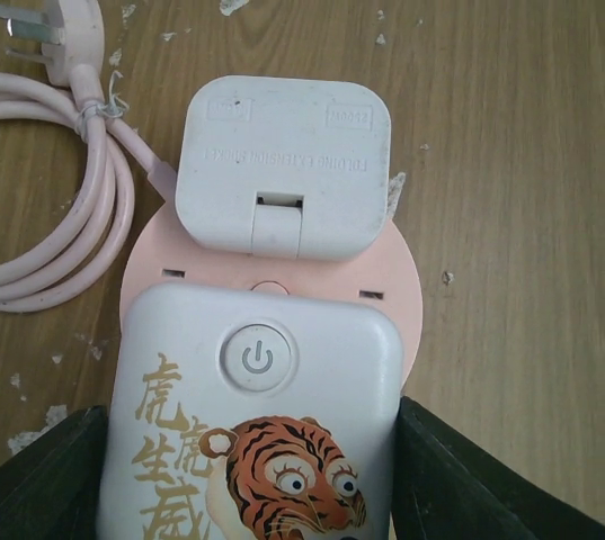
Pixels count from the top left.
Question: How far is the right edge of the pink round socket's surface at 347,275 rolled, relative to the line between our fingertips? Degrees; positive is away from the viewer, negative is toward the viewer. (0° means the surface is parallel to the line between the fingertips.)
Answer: 0

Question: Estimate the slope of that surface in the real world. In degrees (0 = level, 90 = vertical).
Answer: 1°.

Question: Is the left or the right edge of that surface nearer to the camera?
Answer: Left.

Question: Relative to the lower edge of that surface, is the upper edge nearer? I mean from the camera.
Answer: No.

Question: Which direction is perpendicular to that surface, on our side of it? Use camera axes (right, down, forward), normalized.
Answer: (0.12, -0.18, -0.97)

